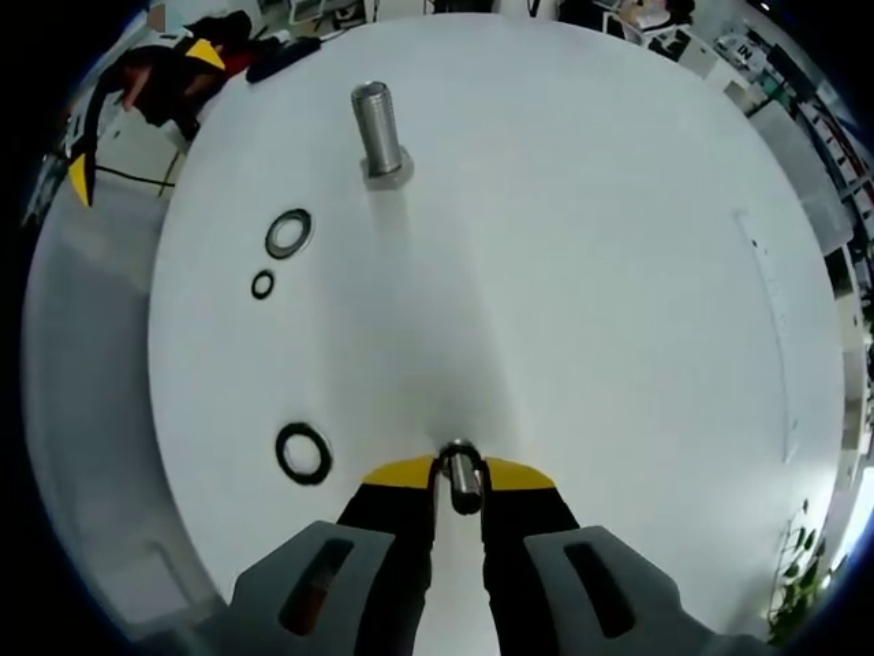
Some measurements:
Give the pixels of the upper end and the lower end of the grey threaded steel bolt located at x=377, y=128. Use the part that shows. x=368, y=82 and x=387, y=174
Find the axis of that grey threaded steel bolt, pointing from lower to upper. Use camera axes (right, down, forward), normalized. x=-0.02, y=-0.24, z=-0.97
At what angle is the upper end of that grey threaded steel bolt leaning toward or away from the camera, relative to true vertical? 1 degree away from the camera
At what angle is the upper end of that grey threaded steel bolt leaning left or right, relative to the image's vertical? 12 degrees left
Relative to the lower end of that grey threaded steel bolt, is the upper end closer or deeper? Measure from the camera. closer
